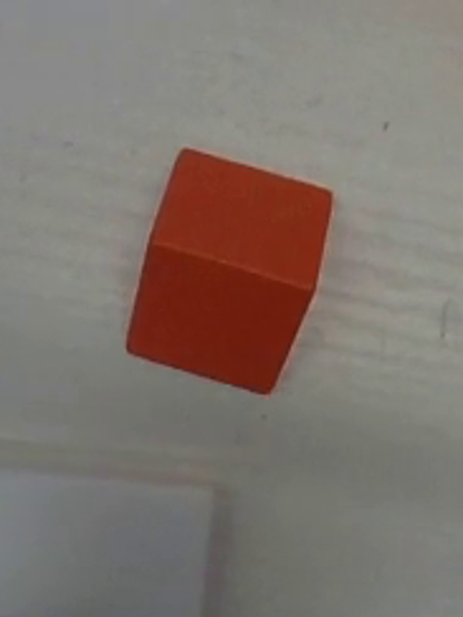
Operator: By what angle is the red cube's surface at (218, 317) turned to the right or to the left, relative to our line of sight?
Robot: 14° left
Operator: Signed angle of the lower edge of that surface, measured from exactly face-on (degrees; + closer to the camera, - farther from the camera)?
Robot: -38
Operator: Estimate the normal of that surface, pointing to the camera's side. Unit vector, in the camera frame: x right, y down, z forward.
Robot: [-0.18, 0.60, -0.78]
